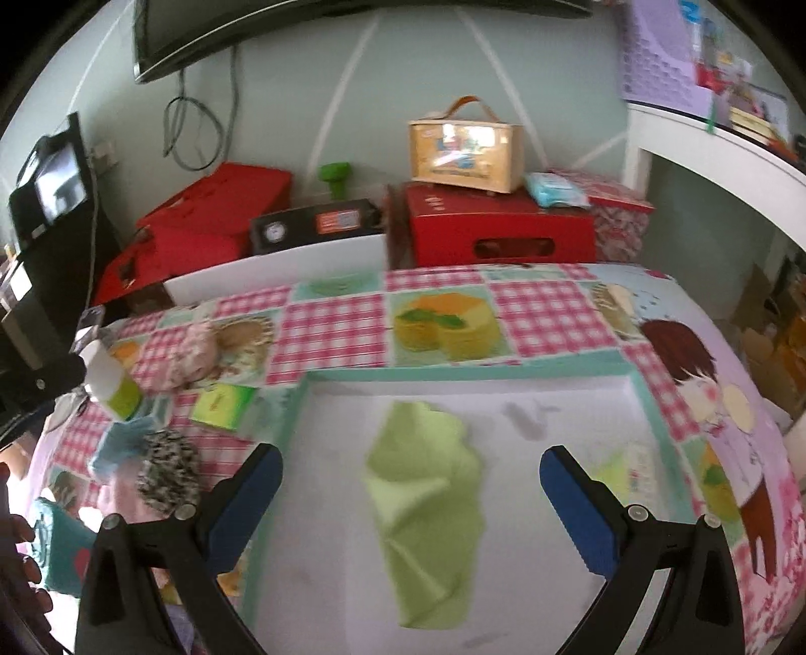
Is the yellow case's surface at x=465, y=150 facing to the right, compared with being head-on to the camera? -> Nope
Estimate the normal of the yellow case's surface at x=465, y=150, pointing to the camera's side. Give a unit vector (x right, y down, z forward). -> (-0.56, 0.57, -0.60)
